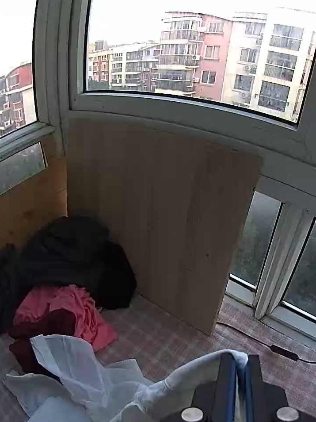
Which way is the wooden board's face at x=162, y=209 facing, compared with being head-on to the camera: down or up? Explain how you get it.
Normal (right, down, forward): [-0.64, 0.24, -0.72]
Result: Down
